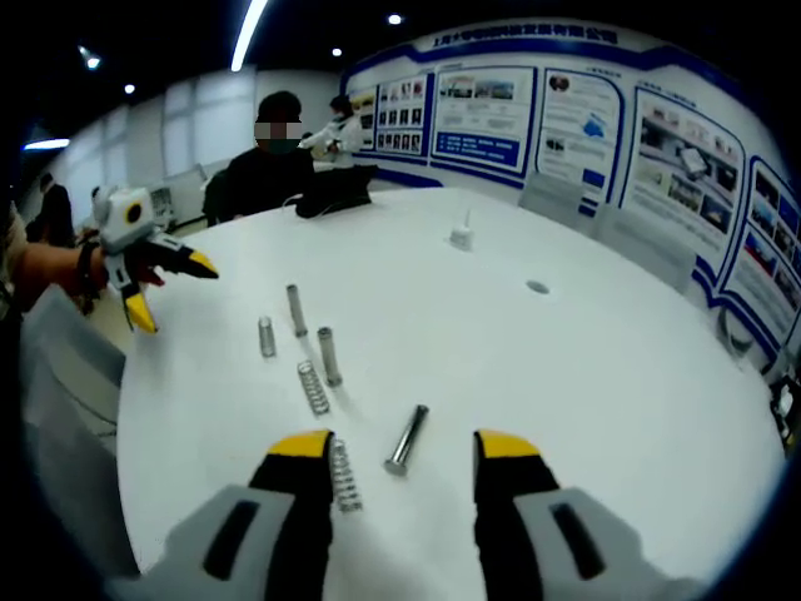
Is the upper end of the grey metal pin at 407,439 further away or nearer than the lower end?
Further away.

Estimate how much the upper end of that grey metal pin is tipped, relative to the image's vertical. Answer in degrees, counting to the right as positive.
25

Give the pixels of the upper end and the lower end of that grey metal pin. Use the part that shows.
423,405 and 391,473

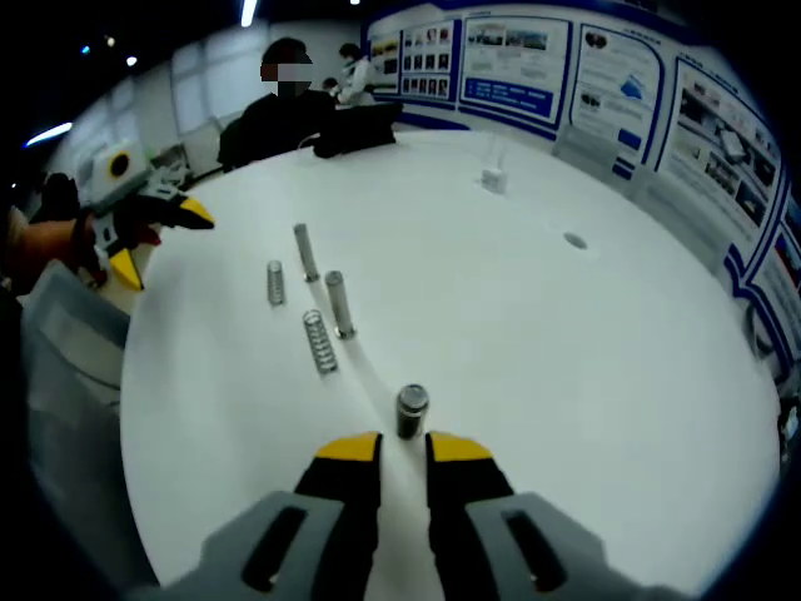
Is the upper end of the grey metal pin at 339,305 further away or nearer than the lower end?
Nearer.

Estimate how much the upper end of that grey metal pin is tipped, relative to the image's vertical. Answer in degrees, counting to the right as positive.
-13

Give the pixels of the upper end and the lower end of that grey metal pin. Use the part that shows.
332,271 and 347,339

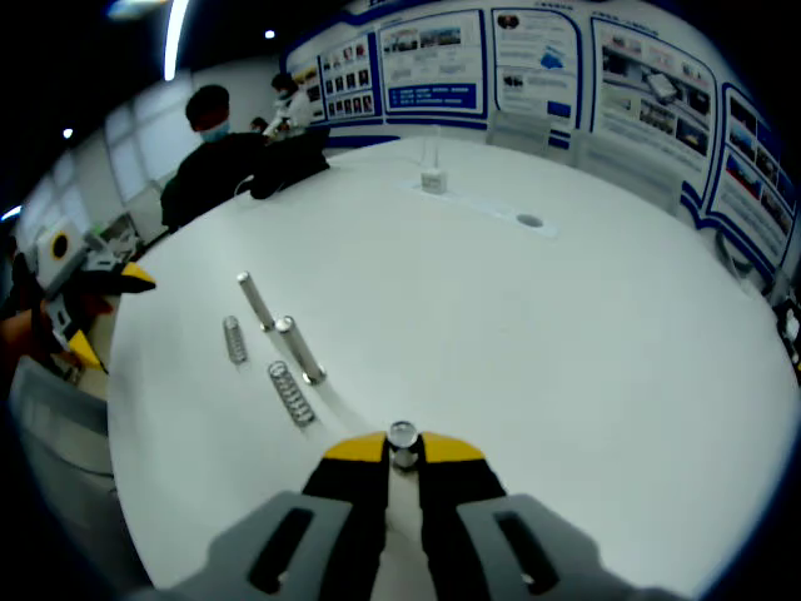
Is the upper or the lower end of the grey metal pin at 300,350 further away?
Lower.

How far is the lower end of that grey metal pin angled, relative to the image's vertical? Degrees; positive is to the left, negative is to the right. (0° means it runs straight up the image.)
-30

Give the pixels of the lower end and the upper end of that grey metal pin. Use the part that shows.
319,382 and 282,317

